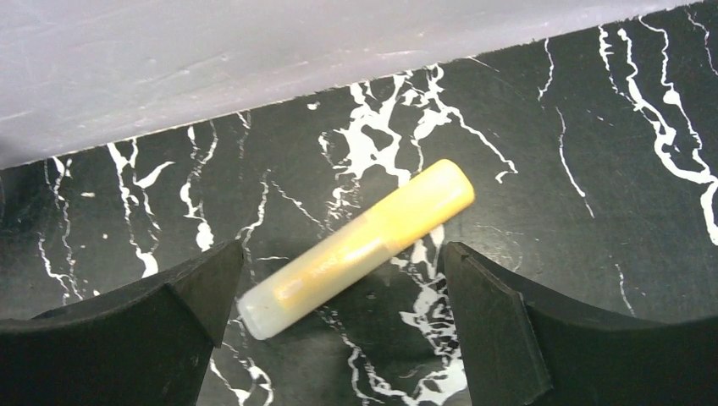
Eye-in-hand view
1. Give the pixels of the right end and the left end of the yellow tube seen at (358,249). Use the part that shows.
(465,175) and (246,326)
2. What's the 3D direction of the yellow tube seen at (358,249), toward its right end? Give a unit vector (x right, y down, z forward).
(0.82, -0.57, -0.02)
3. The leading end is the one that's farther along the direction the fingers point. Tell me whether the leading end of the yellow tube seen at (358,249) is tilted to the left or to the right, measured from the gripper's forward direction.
Right
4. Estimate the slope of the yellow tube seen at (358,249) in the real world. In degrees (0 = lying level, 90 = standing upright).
1°
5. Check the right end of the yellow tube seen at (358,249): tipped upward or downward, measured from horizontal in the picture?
Up
